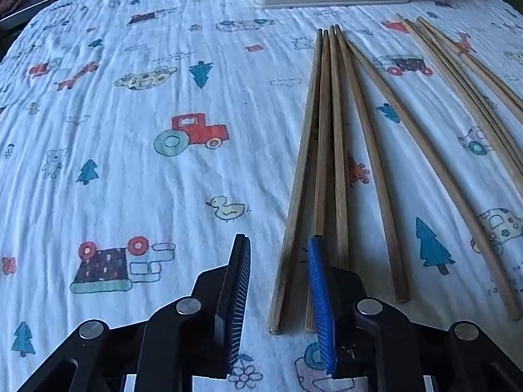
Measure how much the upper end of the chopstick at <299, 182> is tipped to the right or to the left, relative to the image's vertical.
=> Right by 9 degrees.
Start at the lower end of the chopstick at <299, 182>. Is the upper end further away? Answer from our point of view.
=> Yes.
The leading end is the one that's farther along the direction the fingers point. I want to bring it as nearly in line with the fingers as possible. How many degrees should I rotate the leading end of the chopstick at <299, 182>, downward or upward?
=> Turn it down by 37 degrees.
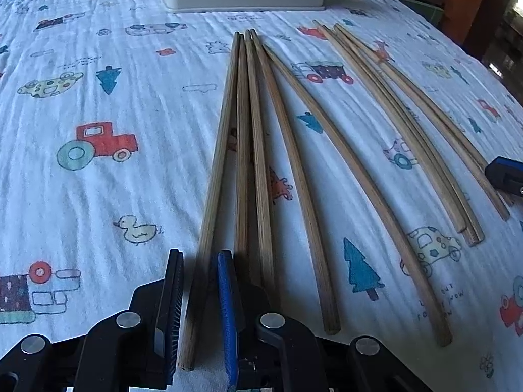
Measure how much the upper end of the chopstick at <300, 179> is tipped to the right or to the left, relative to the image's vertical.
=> Left by 15 degrees.
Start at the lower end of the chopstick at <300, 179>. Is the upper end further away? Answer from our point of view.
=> Yes.
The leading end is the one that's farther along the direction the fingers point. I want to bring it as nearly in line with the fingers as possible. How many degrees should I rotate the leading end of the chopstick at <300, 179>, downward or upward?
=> Turn it down by 40 degrees.
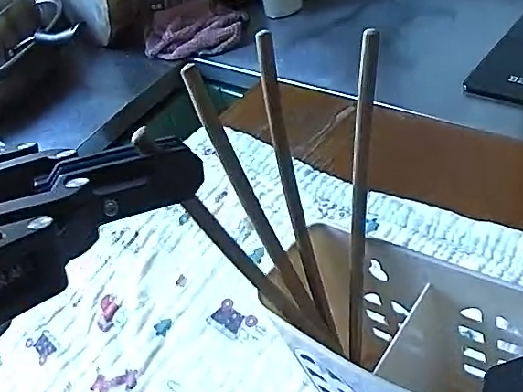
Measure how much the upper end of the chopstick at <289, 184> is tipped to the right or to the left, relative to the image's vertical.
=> Left by 13 degrees.
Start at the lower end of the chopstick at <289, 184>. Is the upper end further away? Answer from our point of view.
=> No.
